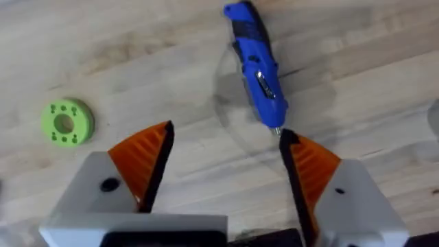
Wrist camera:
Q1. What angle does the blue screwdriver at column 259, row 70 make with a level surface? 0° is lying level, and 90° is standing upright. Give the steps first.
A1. Ends: lower column 277, row 134; upper column 239, row 0
Axis, upper to lower (right, down, forward): x=0.29, y=0.95, z=0.12
Up: x=-0.10, y=0.21, z=-0.97
Result: 3°

